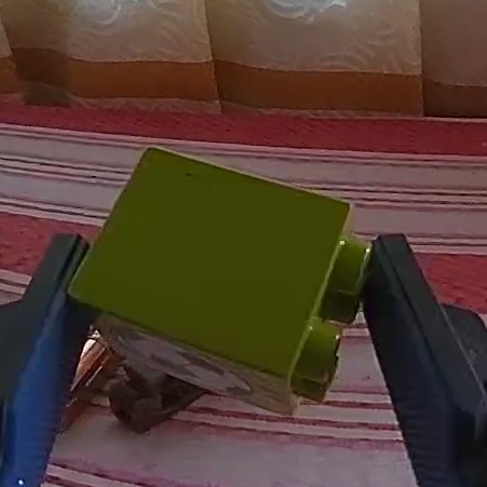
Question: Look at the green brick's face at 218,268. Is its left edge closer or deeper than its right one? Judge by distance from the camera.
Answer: Deeper

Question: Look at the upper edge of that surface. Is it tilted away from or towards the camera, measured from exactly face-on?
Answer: Away

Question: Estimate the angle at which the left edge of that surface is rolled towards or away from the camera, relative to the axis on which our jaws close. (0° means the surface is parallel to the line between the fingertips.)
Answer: 8 deg away

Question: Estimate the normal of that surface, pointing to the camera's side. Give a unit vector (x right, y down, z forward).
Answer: x=-0.11, y=-0.39, z=-0.91

